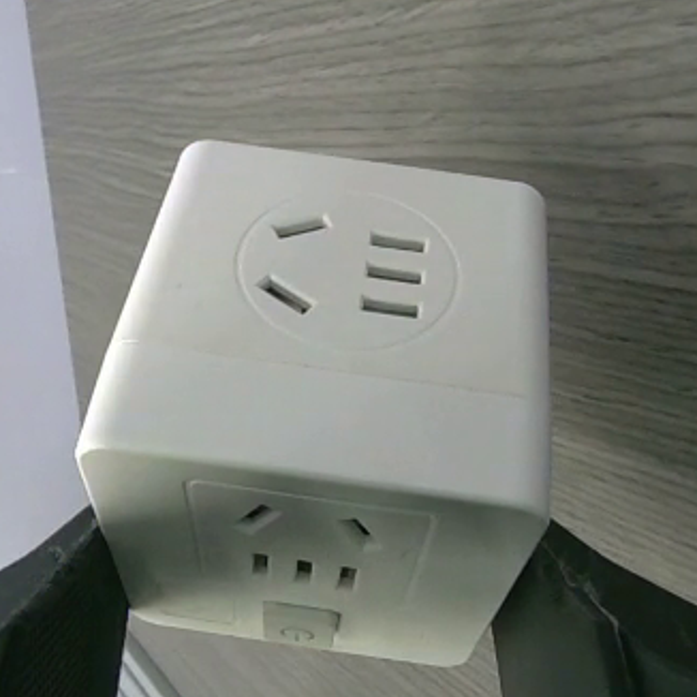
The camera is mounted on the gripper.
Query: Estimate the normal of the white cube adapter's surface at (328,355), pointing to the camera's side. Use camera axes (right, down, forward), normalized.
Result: (0.07, -0.61, -0.79)
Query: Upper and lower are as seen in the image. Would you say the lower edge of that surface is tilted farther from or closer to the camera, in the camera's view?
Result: Closer
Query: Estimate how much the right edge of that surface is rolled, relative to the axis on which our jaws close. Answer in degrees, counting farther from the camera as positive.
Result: 2
